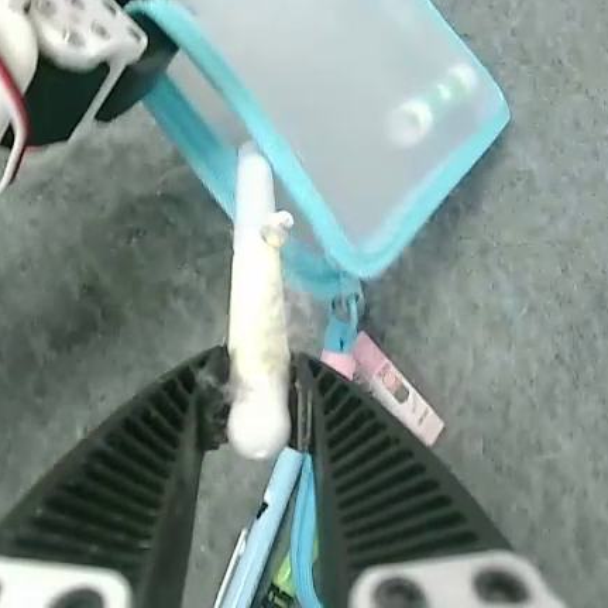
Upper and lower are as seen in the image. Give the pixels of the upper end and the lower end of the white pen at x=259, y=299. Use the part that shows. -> x=255, y=143 and x=263, y=459
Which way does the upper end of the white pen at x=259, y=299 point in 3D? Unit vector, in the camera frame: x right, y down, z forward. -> [-0.07, -0.65, 0.76]
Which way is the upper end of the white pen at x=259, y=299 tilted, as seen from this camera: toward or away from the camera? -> Away from the camera.
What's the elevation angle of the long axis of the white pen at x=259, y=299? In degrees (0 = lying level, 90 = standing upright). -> 35 degrees.
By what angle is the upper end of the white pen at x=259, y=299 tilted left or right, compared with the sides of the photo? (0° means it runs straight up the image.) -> 1 degree left.
